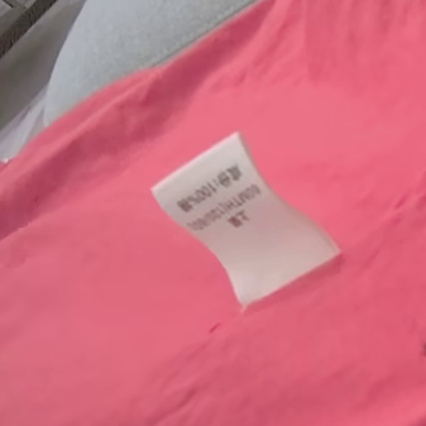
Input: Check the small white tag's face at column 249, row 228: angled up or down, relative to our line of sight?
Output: Down
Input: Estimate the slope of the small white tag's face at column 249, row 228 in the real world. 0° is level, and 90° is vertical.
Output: 90°
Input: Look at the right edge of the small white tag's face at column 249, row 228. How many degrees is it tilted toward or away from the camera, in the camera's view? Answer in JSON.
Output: {"direction": "toward", "degrees": 2}
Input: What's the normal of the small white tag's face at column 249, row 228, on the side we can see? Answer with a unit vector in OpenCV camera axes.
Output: [-0.05, 0.68, -0.73]
